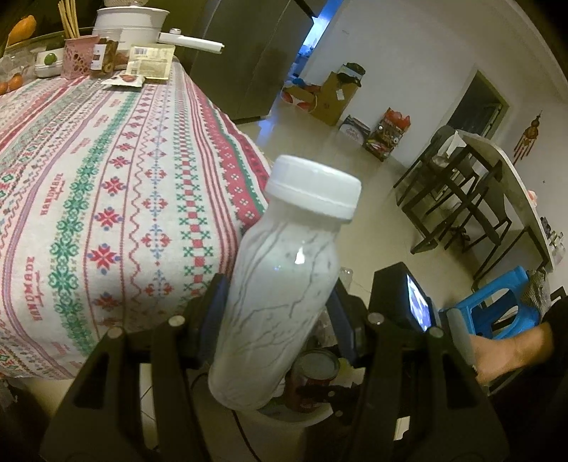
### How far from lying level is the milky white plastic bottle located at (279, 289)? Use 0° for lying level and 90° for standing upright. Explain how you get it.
Ends: upper (323, 165); lower (229, 407)
Axis, lower to upper (right, down, forward): [0.33, -0.94, -0.11]
Up: [0.42, -0.66, -0.62]
Result: 56 deg.

